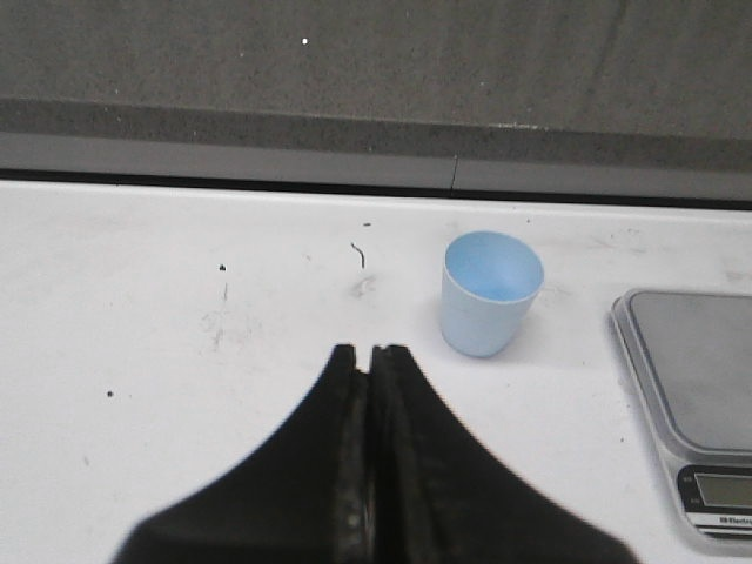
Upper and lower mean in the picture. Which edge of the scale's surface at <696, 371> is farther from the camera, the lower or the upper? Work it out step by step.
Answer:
Normal (right, down, forward): x=0.04, y=-0.66, z=-0.75
Result: The upper edge.
